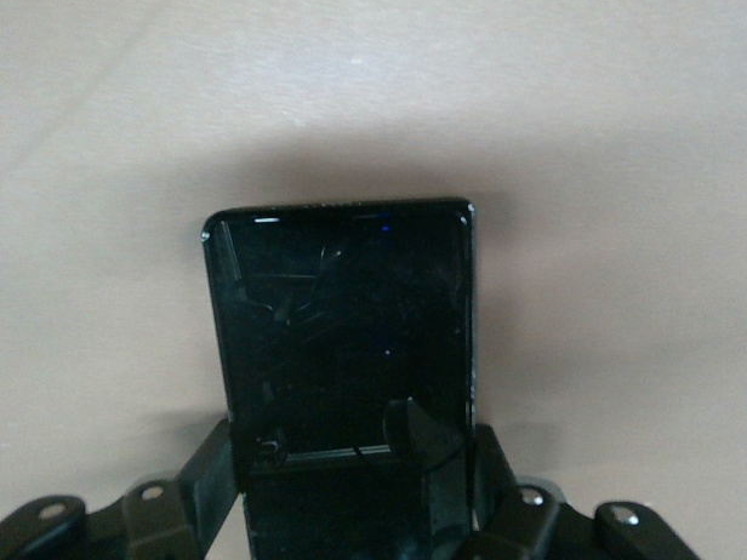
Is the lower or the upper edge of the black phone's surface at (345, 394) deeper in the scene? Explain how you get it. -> Normal (right, down, forward): [-0.02, 0.25, -0.97]
Result: Lower.
